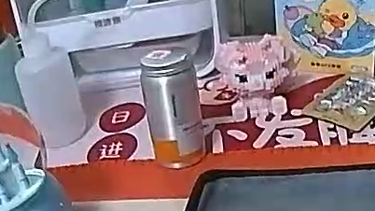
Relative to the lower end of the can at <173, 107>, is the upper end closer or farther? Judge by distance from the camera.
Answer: Closer
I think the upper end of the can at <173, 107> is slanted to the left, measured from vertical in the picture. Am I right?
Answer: Yes
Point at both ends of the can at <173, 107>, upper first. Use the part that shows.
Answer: <161, 48> and <184, 165>
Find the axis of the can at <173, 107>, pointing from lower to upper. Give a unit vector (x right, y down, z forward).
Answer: x=-0.18, y=-0.91, z=-0.38
